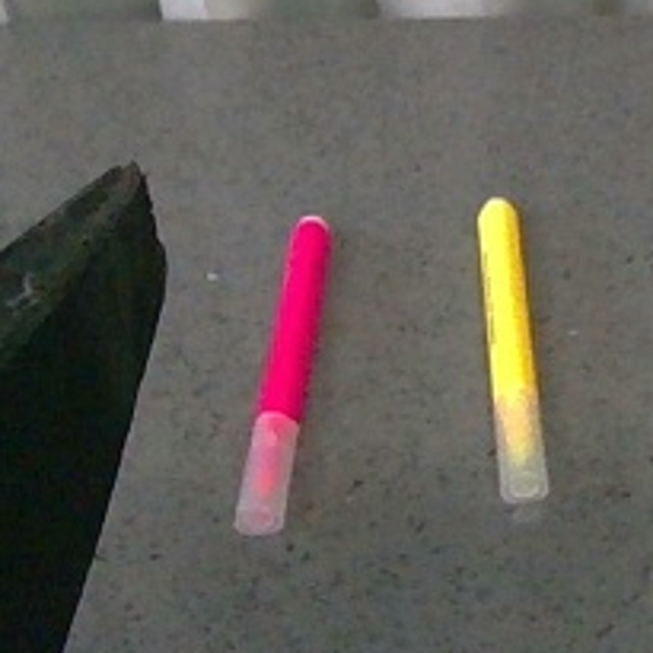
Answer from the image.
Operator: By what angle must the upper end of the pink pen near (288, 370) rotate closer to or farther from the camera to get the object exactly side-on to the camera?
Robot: turn it closer to the camera by 37°
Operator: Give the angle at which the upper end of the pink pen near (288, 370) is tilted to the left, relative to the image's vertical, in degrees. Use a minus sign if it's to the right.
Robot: -11
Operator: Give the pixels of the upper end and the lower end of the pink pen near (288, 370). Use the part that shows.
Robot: (316, 217) and (257, 535)
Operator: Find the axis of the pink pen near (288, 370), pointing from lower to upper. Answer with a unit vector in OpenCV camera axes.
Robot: (0.11, -0.77, 0.63)
